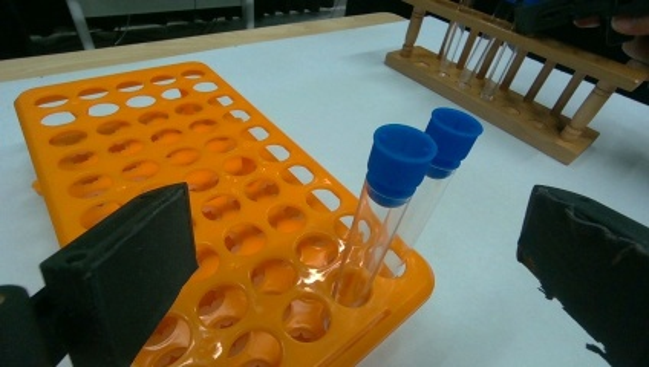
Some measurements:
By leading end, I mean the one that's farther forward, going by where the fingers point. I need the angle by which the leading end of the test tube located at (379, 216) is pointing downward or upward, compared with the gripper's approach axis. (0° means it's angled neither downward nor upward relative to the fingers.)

Down by 63°.

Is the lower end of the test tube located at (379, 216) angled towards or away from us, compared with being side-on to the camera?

Away.

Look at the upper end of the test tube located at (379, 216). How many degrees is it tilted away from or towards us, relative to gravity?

Towards by 2°.

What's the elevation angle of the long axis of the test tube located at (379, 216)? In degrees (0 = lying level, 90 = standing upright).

88°.

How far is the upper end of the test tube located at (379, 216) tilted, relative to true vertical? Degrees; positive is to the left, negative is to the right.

0

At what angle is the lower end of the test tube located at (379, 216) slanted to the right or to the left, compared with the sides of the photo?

Left by 21°.

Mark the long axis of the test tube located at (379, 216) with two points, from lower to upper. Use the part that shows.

(344, 305) and (412, 127)

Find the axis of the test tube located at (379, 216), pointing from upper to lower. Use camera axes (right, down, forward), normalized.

[-0.12, 0.70, 0.71]

